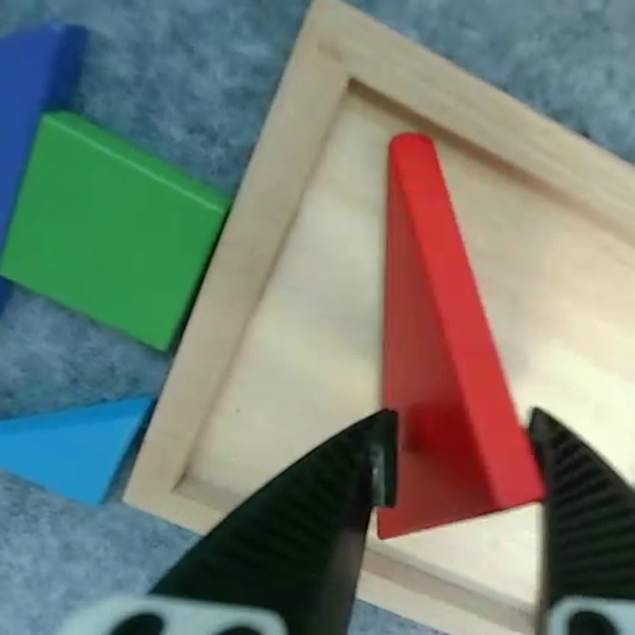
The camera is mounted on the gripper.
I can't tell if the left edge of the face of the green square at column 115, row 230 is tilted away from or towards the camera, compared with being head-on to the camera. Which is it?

Away

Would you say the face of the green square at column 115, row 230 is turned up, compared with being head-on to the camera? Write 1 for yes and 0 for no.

0

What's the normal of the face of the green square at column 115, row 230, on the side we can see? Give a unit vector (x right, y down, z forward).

(-0.19, 0.39, -0.90)

